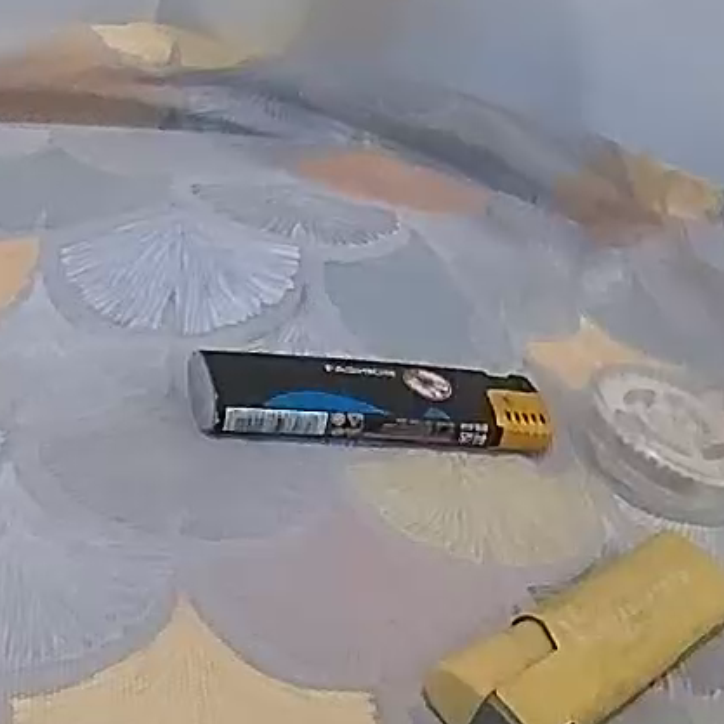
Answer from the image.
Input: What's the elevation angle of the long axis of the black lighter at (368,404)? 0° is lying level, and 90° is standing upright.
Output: 0°
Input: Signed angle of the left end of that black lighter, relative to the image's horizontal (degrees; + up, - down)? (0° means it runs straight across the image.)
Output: 5
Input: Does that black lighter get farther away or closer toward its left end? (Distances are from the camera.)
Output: closer
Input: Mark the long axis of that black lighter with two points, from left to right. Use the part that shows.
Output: (185,393) and (551,422)
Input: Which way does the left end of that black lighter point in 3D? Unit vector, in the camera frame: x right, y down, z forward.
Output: [-0.93, -0.07, -0.36]
